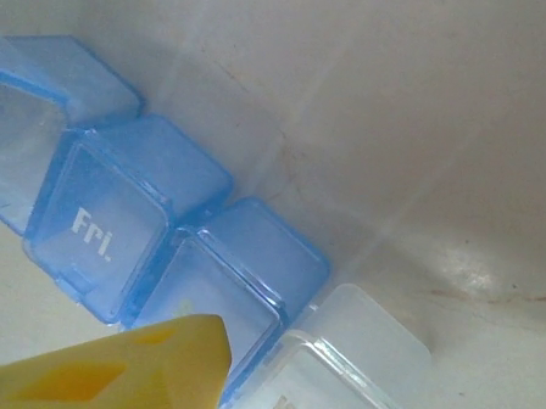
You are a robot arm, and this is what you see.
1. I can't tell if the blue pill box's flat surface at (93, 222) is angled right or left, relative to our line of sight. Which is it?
left
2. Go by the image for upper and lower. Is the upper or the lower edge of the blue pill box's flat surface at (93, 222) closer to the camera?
the upper edge
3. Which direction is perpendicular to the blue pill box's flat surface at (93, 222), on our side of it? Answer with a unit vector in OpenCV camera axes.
[-0.50, 0.32, -0.81]
